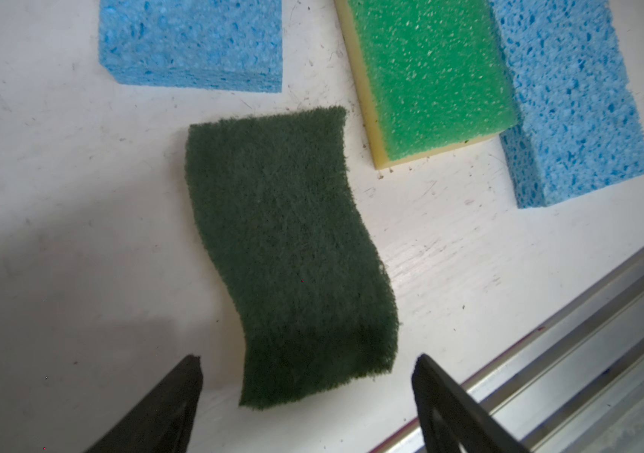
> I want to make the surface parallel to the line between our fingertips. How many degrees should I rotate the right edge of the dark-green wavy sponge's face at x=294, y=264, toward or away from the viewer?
Turn it toward the viewer by 8°
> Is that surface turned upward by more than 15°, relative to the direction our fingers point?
Yep
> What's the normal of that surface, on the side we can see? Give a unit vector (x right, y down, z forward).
x=0.21, y=-0.03, z=-0.98
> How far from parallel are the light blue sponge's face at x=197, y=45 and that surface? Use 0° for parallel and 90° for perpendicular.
1°
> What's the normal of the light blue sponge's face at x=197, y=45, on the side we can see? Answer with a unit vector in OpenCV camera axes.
x=0.21, y=-0.02, z=-0.98
